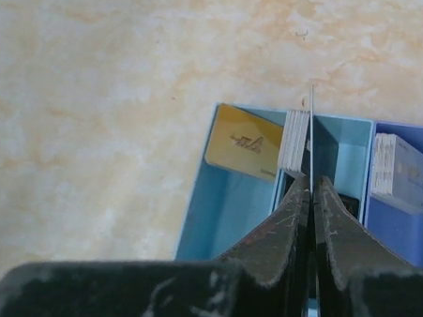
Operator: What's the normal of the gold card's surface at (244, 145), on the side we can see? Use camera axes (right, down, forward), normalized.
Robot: x=0.40, y=-0.12, z=-0.91
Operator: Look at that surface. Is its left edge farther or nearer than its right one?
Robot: Nearer
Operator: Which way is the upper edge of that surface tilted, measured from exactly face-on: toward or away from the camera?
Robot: Away
